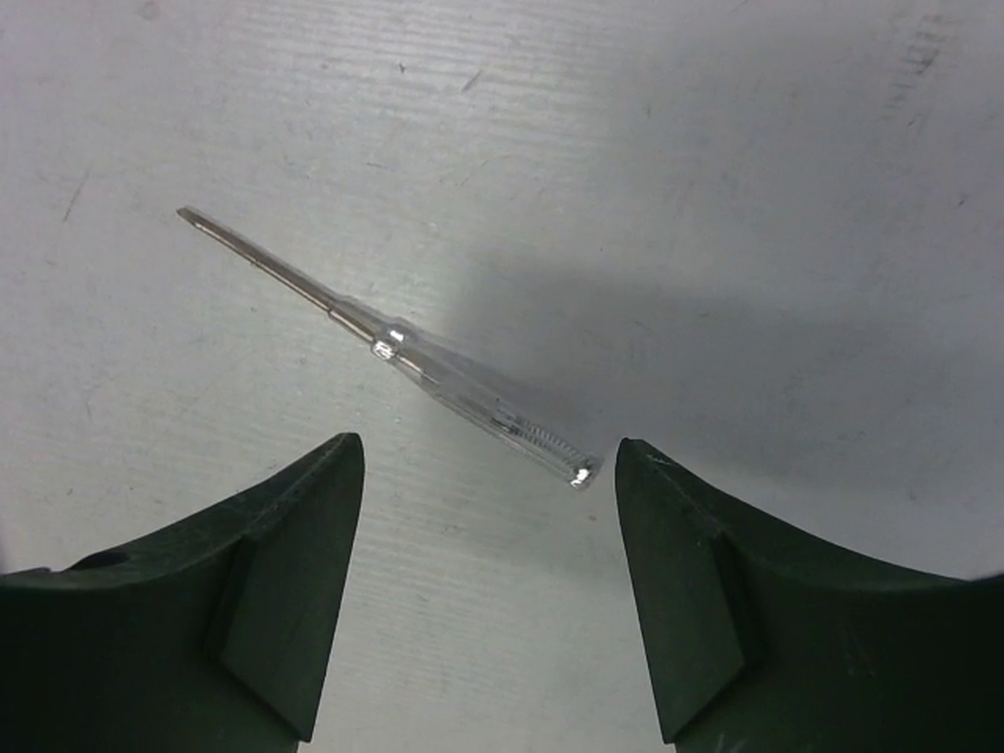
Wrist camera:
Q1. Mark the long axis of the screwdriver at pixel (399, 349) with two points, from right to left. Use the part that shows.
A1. (593, 479) and (183, 203)

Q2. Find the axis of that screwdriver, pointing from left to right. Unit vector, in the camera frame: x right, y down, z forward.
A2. x=0.83, y=0.56, z=0.07

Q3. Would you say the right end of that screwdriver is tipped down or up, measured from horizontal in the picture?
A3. Down.

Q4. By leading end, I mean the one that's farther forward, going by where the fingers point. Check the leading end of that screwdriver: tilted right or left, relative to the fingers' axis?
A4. Left.

